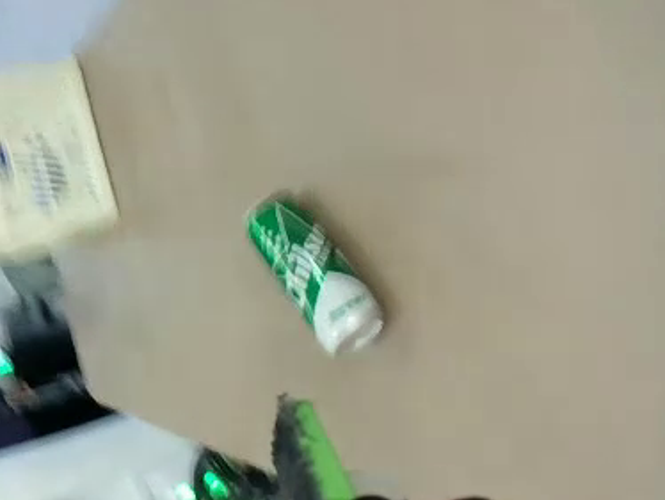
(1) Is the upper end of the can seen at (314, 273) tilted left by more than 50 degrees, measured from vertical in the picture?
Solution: No
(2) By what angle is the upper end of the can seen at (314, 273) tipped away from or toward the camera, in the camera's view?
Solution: Away by 23 degrees
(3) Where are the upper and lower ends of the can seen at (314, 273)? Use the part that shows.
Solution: (262, 201) and (364, 346)
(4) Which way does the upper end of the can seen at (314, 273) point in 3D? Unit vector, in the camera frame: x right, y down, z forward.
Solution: [-0.55, -0.73, 0.40]
